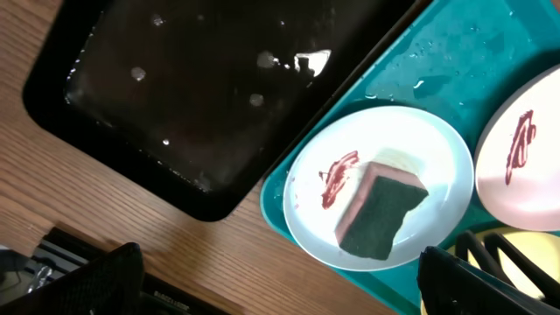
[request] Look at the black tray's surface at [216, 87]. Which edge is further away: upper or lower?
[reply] lower
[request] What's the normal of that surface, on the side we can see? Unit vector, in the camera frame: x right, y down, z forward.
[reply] (0.04, 0.40, -0.91)
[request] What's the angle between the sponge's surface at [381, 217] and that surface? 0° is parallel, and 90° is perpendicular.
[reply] 2 deg
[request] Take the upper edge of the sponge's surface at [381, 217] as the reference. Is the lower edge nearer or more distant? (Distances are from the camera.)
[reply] more distant
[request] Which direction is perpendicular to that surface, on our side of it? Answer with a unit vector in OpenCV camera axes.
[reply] (0.01, 0.39, -0.92)
